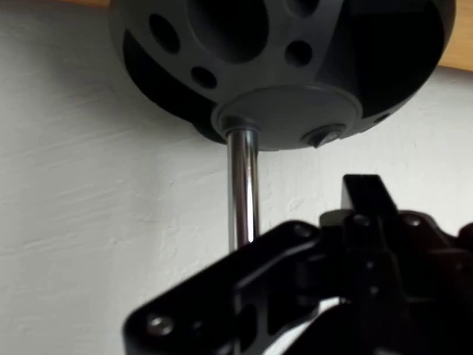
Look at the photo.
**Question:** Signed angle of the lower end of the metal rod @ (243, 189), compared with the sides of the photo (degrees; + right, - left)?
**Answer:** 1

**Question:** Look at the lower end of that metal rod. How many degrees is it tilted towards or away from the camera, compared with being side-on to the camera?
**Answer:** 19 degrees towards

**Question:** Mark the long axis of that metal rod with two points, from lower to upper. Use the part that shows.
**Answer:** (244, 251) and (241, 129)

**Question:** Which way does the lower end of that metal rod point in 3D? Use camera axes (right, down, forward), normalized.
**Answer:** x=0.01, y=0.94, z=-0.35

